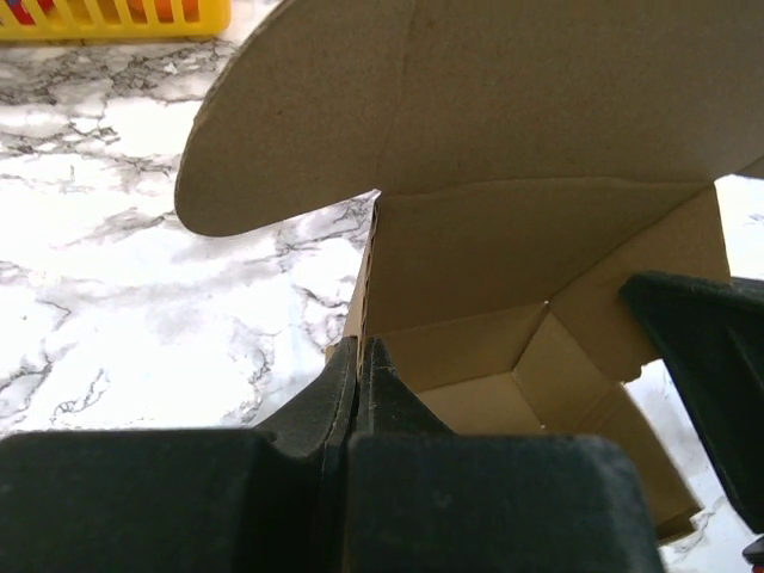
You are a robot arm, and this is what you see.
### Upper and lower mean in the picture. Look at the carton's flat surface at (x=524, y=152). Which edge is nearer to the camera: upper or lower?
Upper

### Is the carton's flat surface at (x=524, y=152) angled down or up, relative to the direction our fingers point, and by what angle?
Down by 14 degrees

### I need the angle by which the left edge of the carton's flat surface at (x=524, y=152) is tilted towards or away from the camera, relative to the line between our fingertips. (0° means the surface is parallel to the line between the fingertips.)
Towards by 14 degrees

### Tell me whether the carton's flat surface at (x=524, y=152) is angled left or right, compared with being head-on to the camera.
Right

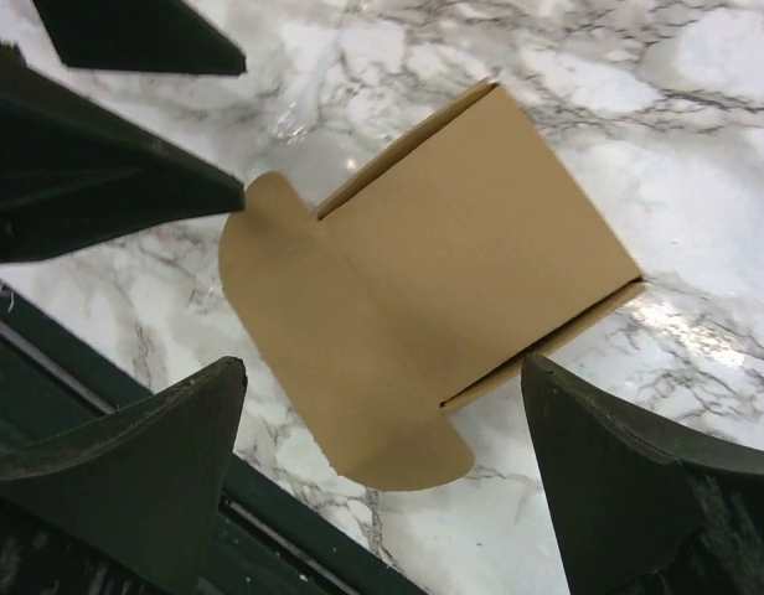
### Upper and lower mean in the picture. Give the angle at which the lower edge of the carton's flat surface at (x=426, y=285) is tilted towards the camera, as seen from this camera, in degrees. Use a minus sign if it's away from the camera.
2

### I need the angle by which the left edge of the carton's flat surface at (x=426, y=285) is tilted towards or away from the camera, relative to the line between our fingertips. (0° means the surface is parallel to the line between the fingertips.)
Away by 12 degrees

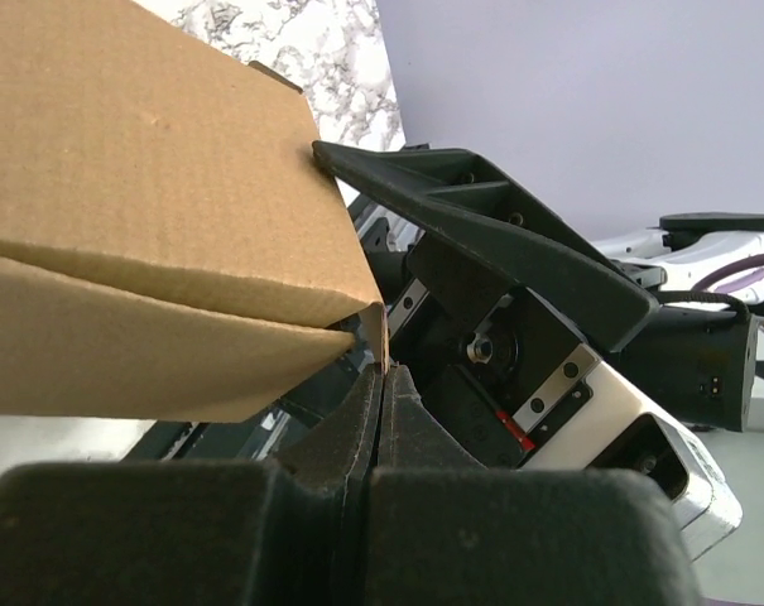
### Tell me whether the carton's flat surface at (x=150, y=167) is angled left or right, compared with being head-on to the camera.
Right

